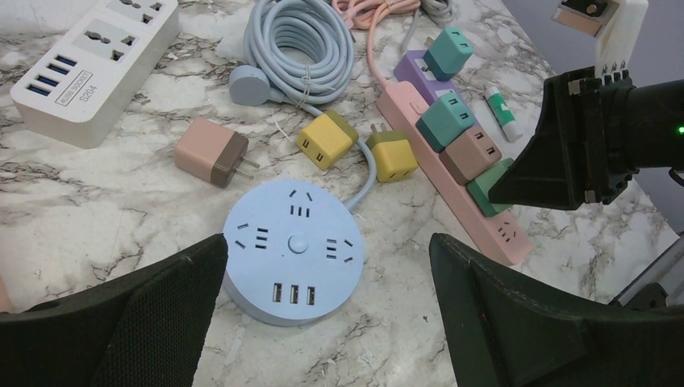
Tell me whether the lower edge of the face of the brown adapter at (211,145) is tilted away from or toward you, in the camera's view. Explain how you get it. Normal (right, down, forward): [0.35, -0.45, -0.82]
Result: Toward me.
